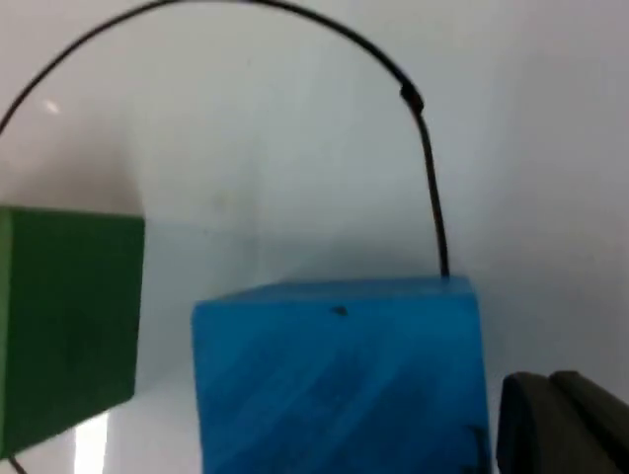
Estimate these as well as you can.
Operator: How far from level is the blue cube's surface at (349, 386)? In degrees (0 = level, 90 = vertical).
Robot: 2°
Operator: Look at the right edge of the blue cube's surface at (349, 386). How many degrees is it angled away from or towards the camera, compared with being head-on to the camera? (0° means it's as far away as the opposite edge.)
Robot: 7° towards
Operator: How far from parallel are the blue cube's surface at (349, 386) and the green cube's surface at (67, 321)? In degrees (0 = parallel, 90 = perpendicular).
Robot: 88°
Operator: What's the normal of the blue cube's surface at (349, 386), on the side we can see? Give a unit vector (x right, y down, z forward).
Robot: x=-0.17, y=-0.06, z=-0.98
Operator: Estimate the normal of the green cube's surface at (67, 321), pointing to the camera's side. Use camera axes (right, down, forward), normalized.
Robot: x=0.98, y=0.05, z=-0.20
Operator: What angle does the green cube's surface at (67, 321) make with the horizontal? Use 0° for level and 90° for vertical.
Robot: 90°
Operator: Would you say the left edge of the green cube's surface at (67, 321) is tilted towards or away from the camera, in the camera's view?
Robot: towards
